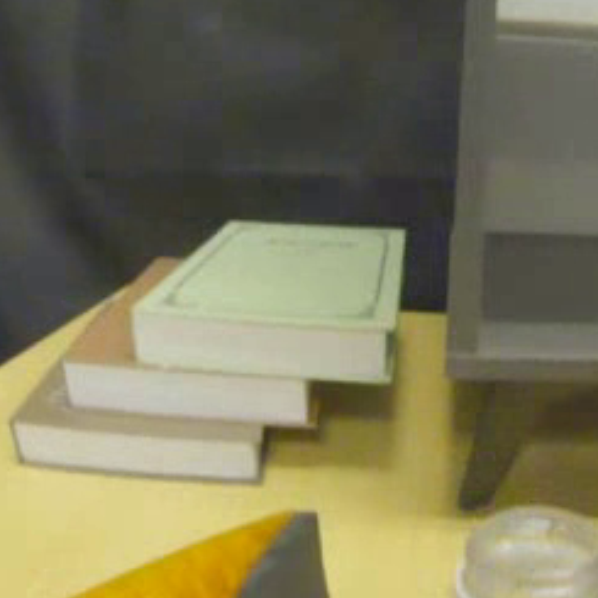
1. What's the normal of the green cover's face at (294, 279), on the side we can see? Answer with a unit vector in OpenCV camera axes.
[0.00, -0.94, -0.35]
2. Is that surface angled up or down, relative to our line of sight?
Up
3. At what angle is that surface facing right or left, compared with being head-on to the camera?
0°
